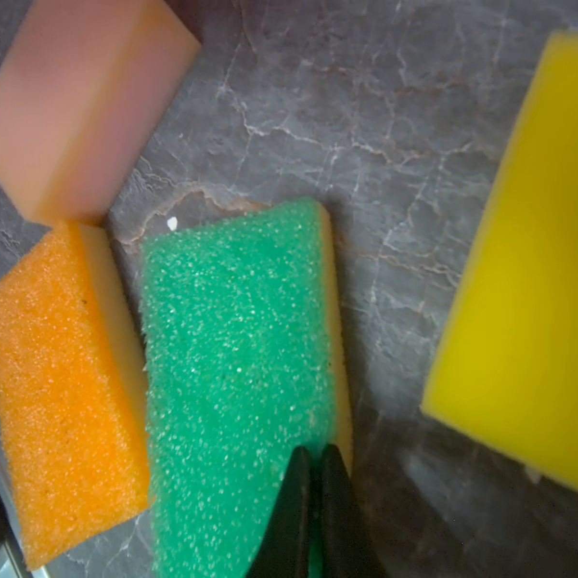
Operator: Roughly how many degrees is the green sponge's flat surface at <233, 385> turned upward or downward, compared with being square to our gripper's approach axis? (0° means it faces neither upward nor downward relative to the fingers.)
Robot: Up by 36°.
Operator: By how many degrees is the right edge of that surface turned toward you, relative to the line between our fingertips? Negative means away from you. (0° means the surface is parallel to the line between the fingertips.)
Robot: 18
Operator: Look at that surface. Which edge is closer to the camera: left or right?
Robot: Right.
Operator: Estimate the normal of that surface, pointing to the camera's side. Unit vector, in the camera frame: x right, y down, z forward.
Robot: x=-0.36, y=-0.13, z=-0.92
